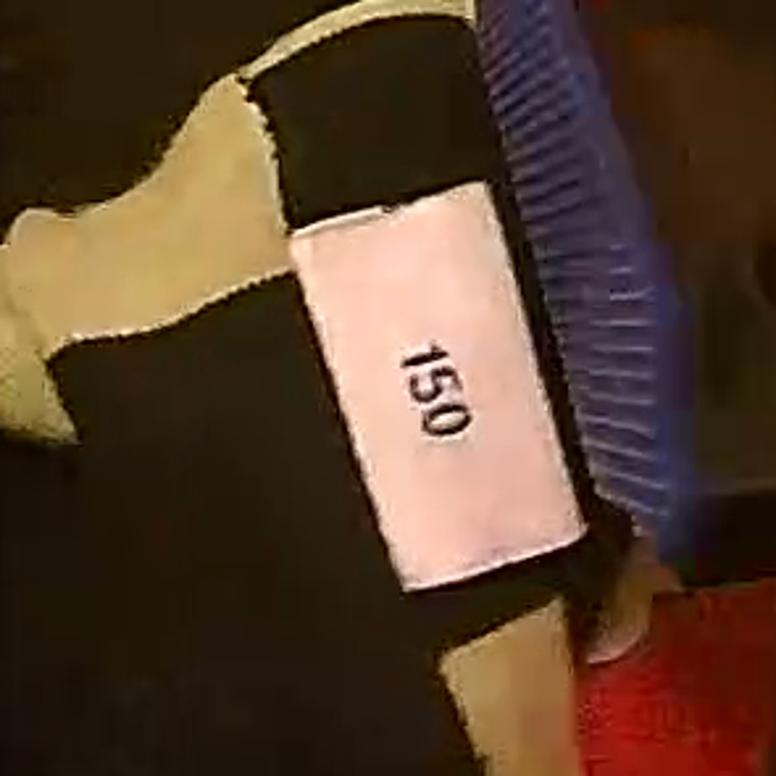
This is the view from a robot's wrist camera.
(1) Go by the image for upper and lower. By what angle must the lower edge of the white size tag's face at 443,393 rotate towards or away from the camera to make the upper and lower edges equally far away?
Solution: turn it away from the camera by 5°
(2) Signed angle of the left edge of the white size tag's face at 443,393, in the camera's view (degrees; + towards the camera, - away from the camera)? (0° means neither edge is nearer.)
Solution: 7
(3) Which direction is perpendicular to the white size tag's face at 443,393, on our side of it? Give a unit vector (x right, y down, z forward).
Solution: [0.09, -0.09, -0.99]
